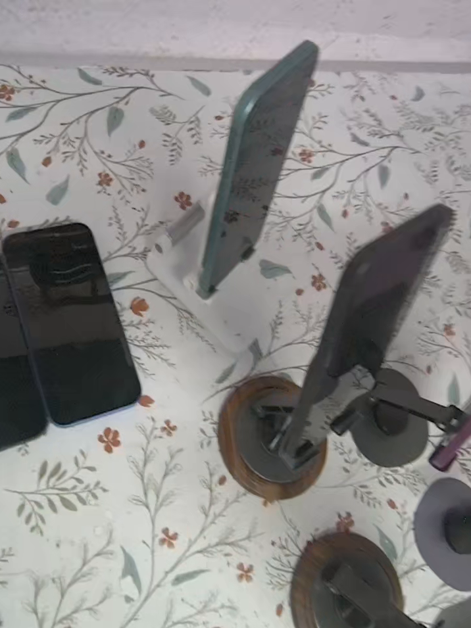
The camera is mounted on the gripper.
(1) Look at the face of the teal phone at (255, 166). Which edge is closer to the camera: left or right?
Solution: Left
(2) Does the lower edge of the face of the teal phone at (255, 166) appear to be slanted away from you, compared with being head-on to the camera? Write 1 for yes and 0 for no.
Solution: 1
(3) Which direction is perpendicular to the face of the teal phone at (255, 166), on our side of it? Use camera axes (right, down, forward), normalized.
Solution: x=0.79, y=0.58, z=-0.21
